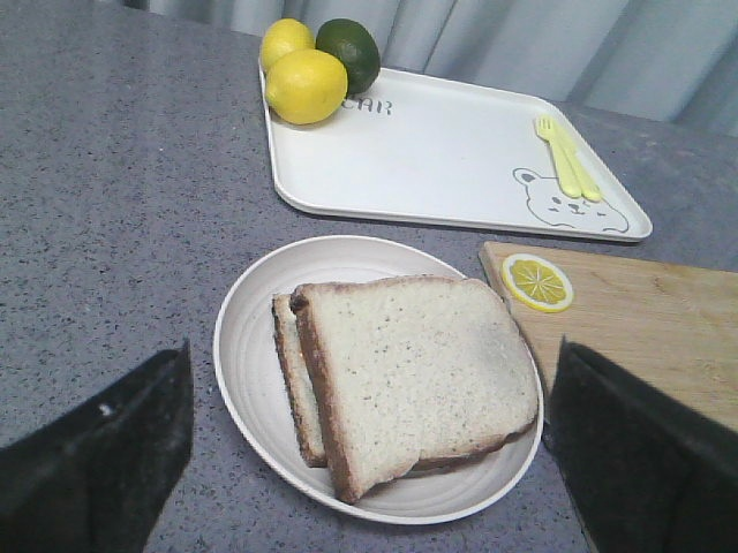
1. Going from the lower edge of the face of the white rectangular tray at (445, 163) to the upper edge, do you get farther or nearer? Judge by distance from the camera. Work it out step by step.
Normal (right, down, forward): [0.27, -0.68, -0.68]
Result: farther
